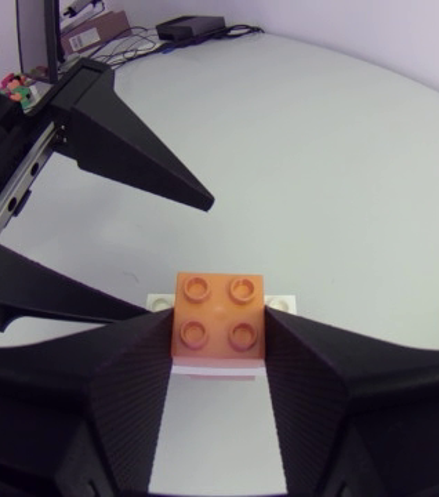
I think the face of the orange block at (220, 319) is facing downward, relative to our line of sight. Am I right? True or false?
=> False
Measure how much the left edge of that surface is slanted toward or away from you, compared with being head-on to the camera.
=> Away by 1°
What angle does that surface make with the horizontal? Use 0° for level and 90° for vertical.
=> 16°
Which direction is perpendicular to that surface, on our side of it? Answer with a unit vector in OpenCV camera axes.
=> [-0.01, -0.42, -0.91]
